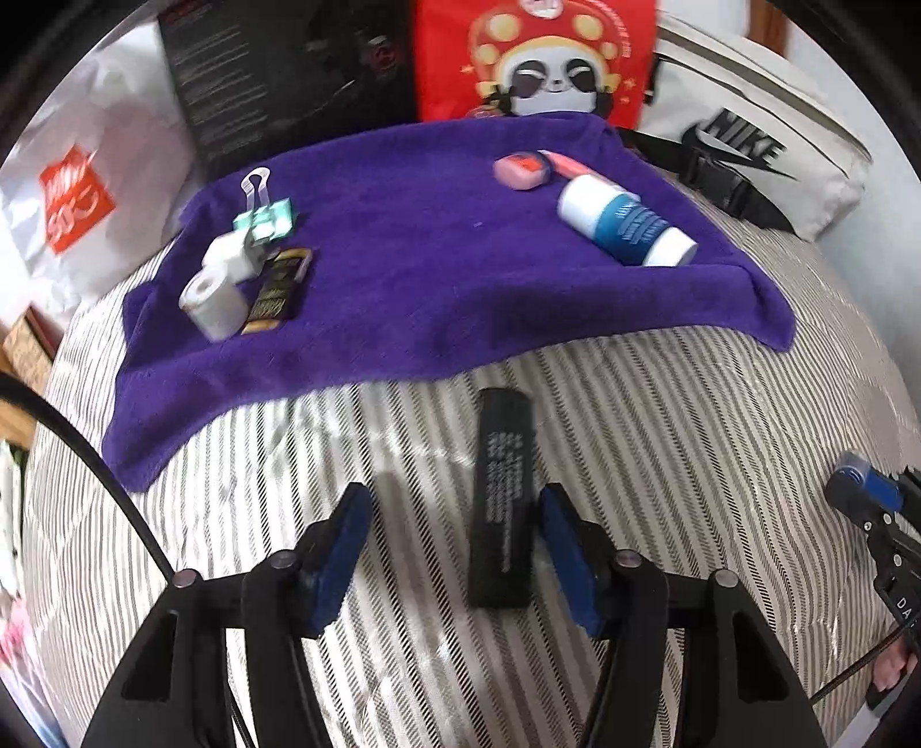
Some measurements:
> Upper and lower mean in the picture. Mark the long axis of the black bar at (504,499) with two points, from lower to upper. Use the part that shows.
(496,609) and (507,387)
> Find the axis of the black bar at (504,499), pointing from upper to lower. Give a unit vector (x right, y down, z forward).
(-0.07, 0.89, -0.45)
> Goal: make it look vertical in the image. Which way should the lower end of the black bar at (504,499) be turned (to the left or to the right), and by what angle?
Turn it 3° right.
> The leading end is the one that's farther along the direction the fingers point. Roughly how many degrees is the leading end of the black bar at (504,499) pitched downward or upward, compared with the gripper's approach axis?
52° up.
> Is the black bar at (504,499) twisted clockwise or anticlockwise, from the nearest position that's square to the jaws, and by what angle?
5° clockwise.
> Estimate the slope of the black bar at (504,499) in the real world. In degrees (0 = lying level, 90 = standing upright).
5°.
